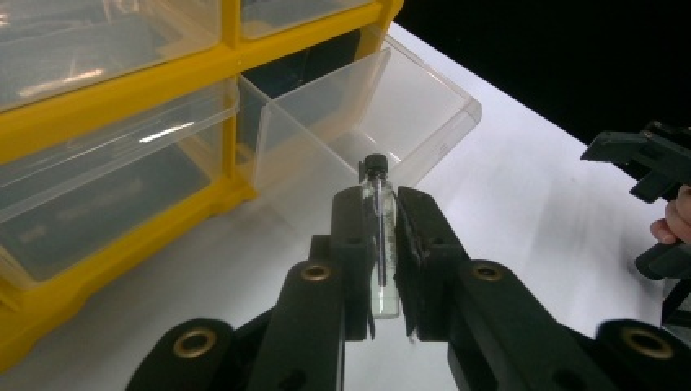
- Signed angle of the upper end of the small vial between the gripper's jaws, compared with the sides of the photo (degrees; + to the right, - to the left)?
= -4
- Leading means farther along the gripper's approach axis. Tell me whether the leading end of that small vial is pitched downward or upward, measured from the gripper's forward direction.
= Upward
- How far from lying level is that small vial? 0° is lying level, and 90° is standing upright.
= 9°
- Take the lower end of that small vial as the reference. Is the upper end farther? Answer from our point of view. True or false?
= True
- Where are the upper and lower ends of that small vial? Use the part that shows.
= column 375, row 155 and column 387, row 318
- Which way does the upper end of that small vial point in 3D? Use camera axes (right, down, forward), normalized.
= (-0.02, -0.89, 0.46)
